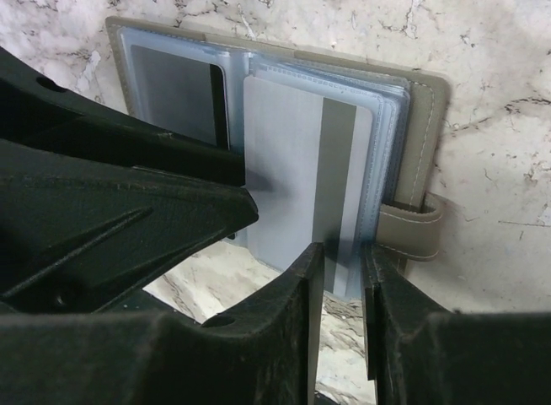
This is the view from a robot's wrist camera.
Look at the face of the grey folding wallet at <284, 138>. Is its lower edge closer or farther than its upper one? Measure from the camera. Farther.
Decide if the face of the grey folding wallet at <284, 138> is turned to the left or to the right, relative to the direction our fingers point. To the left.
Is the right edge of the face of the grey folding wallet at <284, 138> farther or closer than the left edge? Closer.
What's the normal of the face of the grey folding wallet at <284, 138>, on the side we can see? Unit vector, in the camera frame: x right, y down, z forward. x=-0.64, y=0.38, z=-0.67
